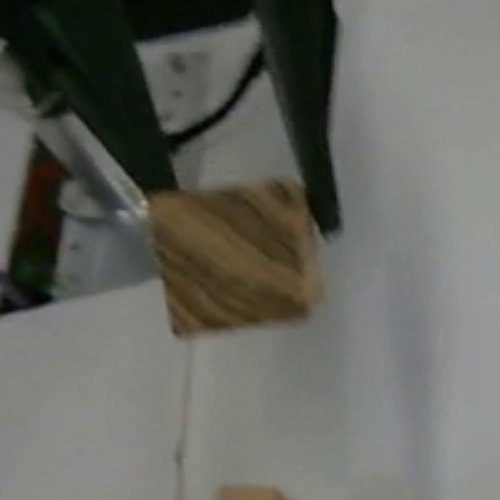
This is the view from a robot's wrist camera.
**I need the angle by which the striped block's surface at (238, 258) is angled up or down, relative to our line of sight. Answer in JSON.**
{"direction": "down", "degrees": 4}

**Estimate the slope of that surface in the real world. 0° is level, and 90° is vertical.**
47°.

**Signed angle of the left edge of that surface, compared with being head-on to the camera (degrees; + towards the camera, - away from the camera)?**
-6

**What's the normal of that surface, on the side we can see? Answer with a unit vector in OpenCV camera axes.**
[-0.10, 0.05, -0.99]

